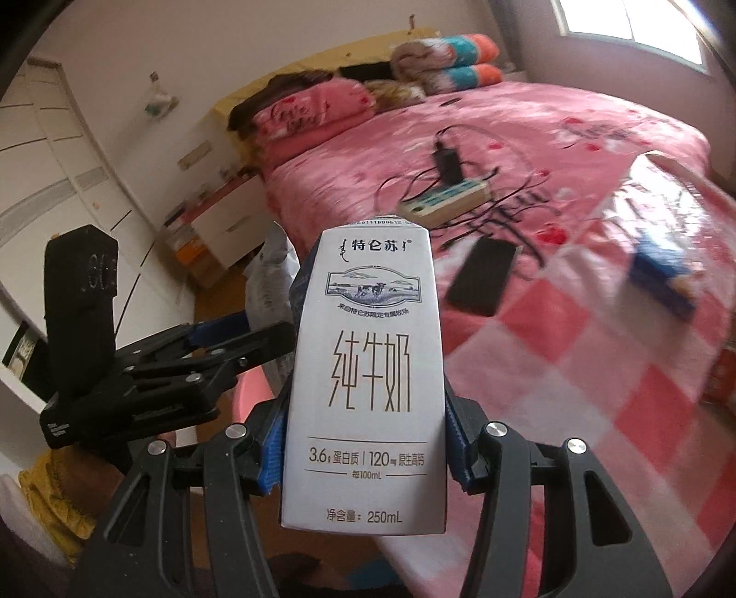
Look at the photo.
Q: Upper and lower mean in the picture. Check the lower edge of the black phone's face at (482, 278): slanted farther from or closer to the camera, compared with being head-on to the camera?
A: closer
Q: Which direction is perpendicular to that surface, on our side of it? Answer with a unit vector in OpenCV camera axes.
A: x=-0.31, y=-0.67, z=-0.68
